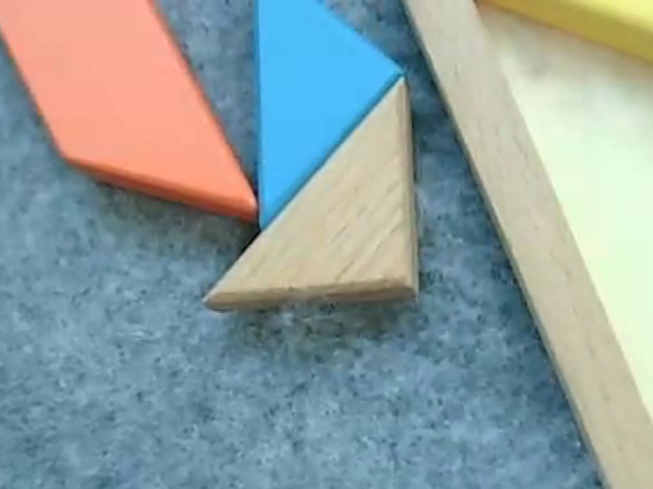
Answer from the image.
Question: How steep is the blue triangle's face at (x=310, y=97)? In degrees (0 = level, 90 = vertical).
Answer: 2°

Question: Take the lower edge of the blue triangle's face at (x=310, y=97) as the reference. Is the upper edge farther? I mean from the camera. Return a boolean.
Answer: true

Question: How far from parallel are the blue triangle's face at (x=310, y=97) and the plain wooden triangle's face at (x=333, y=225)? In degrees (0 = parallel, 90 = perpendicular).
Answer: 3°

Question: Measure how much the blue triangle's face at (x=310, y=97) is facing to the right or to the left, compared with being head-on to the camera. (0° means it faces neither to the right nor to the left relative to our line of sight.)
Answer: 15° left

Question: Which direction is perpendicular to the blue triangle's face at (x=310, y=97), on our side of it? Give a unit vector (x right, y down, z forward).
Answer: (-0.23, -0.28, -0.93)

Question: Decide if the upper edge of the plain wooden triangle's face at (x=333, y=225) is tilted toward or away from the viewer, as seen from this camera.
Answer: away

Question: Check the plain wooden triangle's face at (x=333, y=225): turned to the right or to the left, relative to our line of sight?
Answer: left

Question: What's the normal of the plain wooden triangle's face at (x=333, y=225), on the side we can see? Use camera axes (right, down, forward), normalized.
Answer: (-0.25, -0.33, -0.91)

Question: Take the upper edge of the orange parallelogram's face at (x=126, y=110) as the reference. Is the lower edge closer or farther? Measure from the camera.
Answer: closer

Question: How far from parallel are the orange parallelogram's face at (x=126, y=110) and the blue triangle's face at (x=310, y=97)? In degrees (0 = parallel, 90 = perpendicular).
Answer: 1°

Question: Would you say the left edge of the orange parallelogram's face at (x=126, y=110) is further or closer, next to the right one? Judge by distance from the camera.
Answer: further

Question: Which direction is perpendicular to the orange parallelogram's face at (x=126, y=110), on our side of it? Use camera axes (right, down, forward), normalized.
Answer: (-0.22, -0.29, -0.93)

